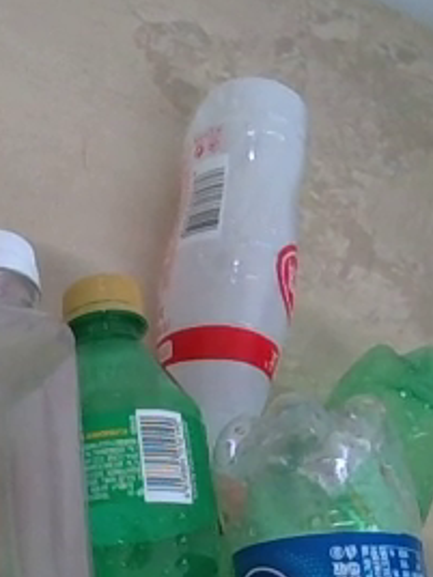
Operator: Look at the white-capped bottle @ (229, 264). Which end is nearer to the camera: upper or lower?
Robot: the lower end
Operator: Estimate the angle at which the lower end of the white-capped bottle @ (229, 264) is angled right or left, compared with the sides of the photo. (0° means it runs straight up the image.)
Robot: left by 6°
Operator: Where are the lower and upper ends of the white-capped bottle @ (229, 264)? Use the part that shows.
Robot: (210, 439) and (249, 78)
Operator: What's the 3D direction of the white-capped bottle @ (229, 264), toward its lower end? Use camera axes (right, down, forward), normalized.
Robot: [-0.09, 0.88, -0.48]
